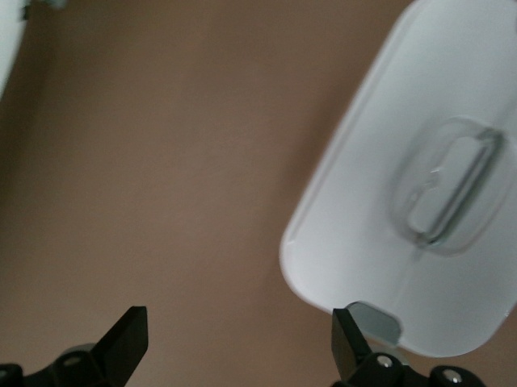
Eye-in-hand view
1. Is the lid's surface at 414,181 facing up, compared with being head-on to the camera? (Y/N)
N
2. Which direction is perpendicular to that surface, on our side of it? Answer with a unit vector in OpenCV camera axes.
x=-0.03, y=0.17, z=-0.99
